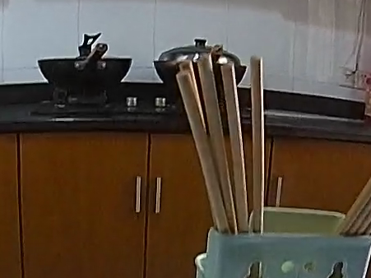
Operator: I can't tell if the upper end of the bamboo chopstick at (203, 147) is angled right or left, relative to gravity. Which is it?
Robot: left
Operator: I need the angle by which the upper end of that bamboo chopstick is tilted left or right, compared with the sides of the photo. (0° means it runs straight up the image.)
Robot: 14 degrees left
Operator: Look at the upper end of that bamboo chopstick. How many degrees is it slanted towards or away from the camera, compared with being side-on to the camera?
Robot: 33 degrees towards the camera
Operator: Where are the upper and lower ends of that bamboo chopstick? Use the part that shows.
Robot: (181, 64) and (223, 231)
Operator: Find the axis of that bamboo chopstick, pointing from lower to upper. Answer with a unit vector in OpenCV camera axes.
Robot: [-0.22, -0.83, -0.50]
